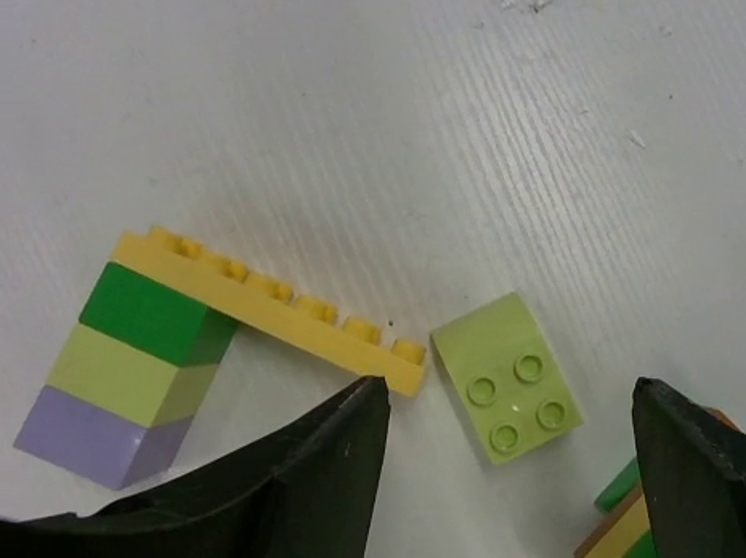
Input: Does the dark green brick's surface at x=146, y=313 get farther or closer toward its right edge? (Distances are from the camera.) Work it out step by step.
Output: Normal (right, down, forward): [-0.09, -0.10, -0.99]
Result: closer
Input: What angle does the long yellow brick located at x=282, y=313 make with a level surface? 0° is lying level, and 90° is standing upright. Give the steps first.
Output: Ends: left x=123, y=235; right x=422, y=380
Axis, right to left (right, down, forward): [-0.88, -0.43, 0.17]
Up: [-0.12, -0.09, -0.99]
Result: 1°
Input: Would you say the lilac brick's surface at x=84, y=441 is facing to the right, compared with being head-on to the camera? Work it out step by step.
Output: Normal (right, down, forward): [-0.13, -0.06, -0.99]
Result: no
